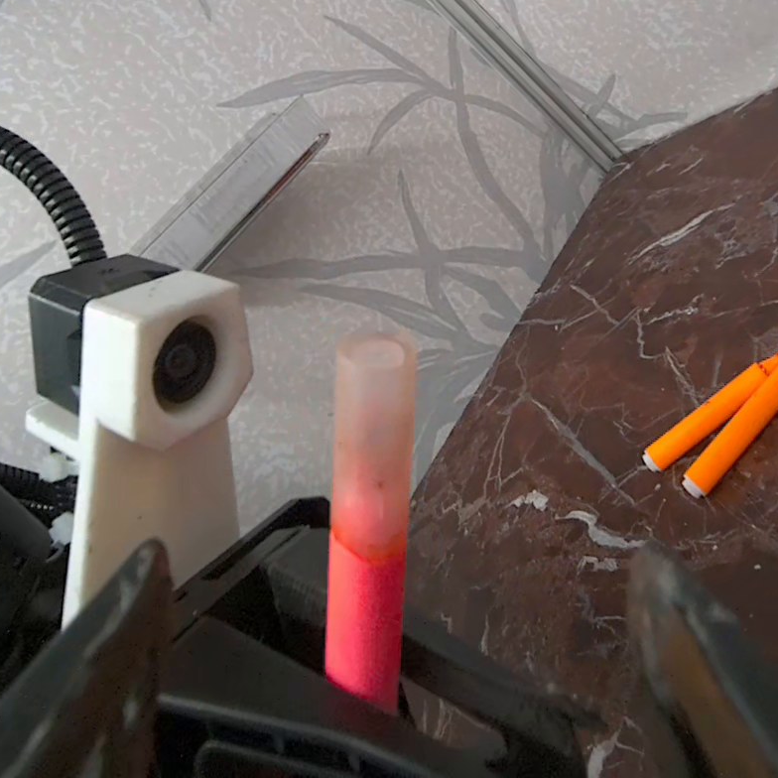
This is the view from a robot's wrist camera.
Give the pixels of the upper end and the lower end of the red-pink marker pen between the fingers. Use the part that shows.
[380, 334] and [365, 709]

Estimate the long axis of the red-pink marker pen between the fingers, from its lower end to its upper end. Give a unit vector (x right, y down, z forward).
x=0.04, y=-0.87, z=-0.50

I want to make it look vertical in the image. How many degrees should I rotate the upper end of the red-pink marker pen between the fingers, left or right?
turn it left by 2°

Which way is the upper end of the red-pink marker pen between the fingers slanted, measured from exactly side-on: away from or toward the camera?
toward the camera

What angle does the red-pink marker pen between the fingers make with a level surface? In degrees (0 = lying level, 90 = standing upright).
40°

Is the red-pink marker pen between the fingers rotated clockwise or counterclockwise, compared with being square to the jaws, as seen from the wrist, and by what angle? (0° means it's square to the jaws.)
clockwise by 2°

